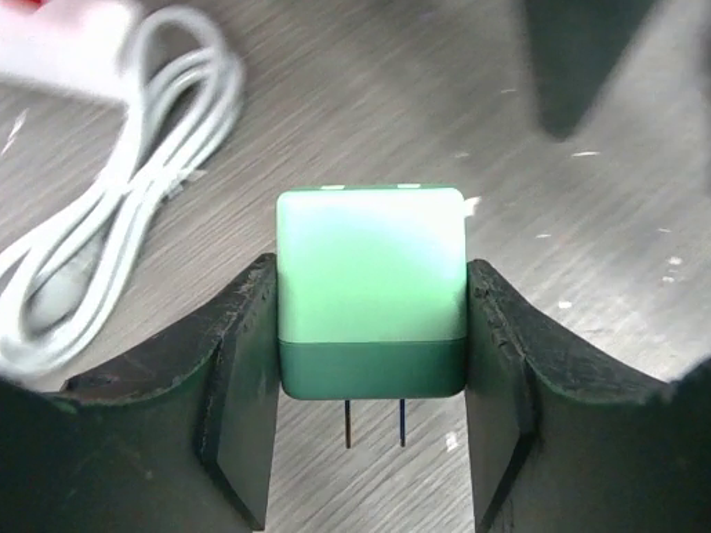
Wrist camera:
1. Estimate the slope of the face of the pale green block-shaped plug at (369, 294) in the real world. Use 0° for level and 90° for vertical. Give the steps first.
Normal (right, down, forward): (-0.06, 0.15, -0.99)
Up: (-0.08, -0.25, -0.97)
Result: 23 deg
